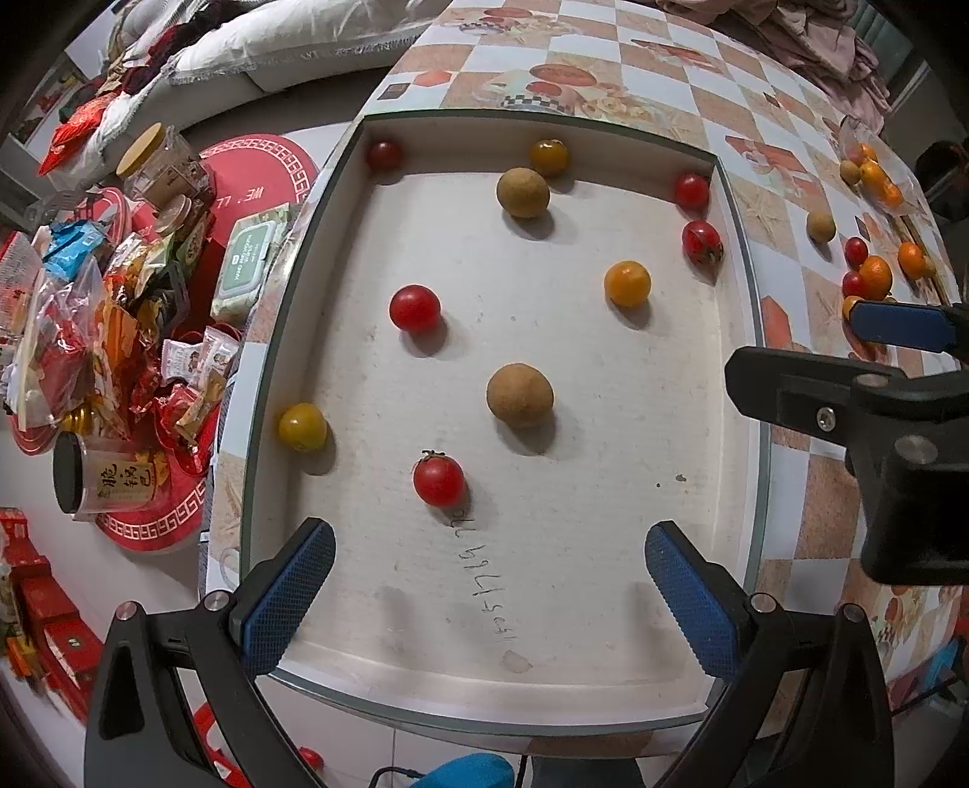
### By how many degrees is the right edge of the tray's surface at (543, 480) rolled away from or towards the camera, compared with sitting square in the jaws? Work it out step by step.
Normal (right, down, forward): x=-0.04, y=-0.22, z=-0.97
Line between the fingertips: x=1.00, y=0.01, z=0.00
Result: 3° towards the camera

